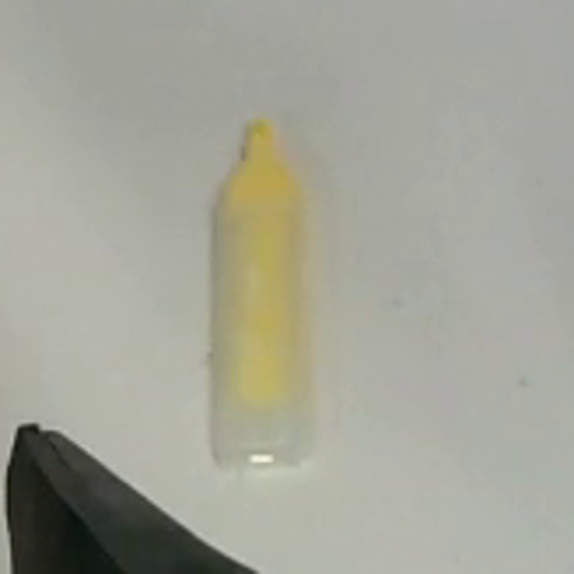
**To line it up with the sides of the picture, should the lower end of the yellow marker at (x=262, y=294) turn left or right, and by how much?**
0 degrees

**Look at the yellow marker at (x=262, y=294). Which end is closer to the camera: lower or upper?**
lower

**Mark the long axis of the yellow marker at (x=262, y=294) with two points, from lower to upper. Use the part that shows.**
(x=261, y=465) and (x=262, y=123)

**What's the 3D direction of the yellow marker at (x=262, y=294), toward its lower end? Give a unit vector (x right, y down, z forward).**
(0.00, 0.95, -0.31)

